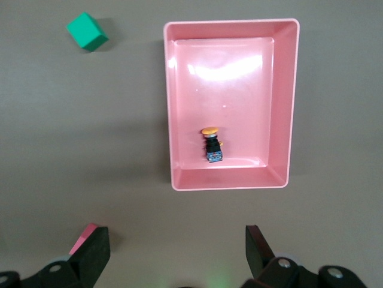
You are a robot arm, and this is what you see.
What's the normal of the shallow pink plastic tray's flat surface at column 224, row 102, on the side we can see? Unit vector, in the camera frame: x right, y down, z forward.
x=-0.02, y=0.25, z=-0.97
